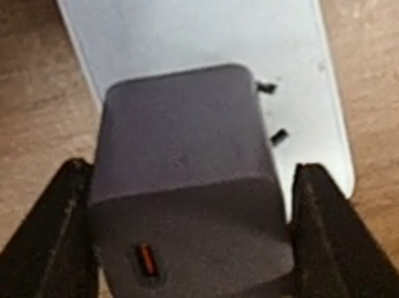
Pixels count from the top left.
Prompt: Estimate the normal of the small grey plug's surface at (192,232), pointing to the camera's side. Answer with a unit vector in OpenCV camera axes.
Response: x=0.04, y=0.44, z=-0.90

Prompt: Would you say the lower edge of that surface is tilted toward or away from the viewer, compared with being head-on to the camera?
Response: away from the viewer

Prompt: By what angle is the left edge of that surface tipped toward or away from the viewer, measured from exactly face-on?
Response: 2° toward the viewer

